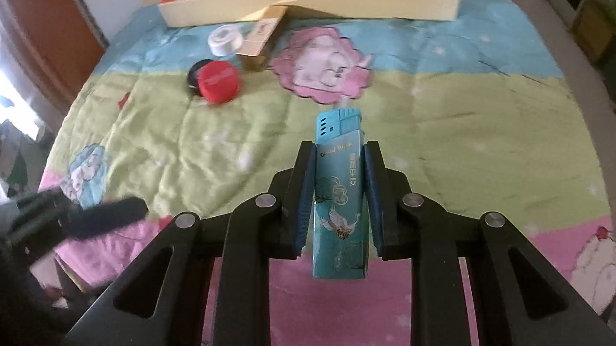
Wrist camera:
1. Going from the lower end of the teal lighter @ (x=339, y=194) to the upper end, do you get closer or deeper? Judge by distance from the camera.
Deeper
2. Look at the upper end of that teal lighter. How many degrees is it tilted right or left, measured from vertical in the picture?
Right by 1°
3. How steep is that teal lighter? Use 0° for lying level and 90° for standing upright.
6°
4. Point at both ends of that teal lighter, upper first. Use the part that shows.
(x=340, y=108) and (x=338, y=279)
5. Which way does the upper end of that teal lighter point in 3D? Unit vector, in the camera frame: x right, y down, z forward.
[0.06, -0.97, 0.25]
